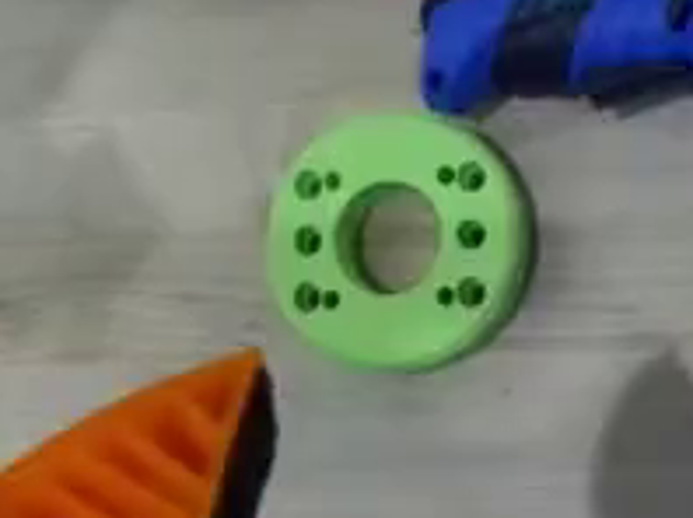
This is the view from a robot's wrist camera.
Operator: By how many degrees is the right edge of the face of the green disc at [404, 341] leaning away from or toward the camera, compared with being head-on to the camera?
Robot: Toward by 20°
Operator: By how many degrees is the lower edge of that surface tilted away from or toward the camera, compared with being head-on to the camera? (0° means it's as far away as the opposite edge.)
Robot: Toward by 3°
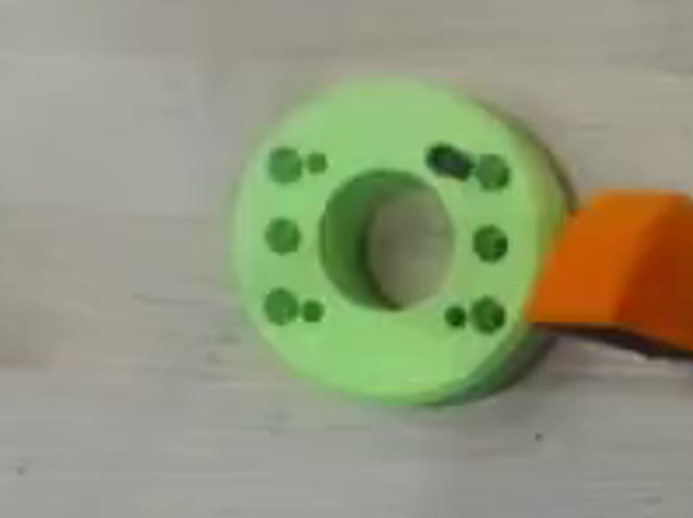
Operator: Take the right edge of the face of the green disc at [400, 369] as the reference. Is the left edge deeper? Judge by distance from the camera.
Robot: Yes
